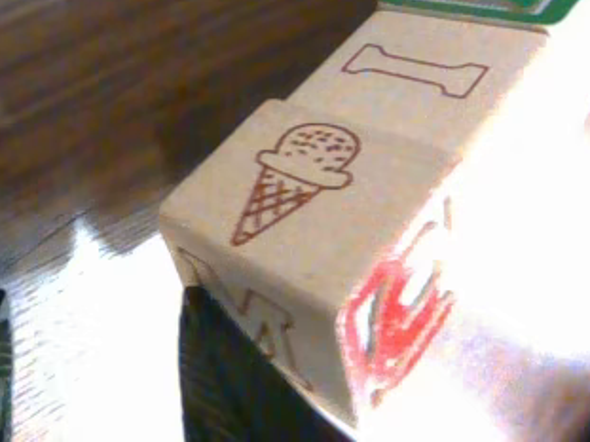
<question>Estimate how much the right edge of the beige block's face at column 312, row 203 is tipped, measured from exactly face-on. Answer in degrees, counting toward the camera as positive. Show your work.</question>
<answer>Normal (right, down, forward): x=-0.08, y=-0.62, z=-0.78
Result: 4</answer>
